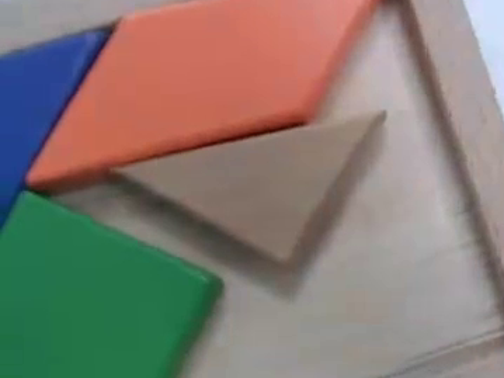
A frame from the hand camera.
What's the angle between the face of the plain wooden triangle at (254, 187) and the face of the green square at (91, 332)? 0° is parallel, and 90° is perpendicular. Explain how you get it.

Normal (right, down, forward): [-0.18, -0.21, -0.96]
Other normal: [-0.21, -0.19, -0.96]
Result: 2°

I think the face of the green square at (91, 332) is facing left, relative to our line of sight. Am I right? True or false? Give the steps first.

Normal (right, down, forward): [-0.21, -0.19, -0.96]
Result: True

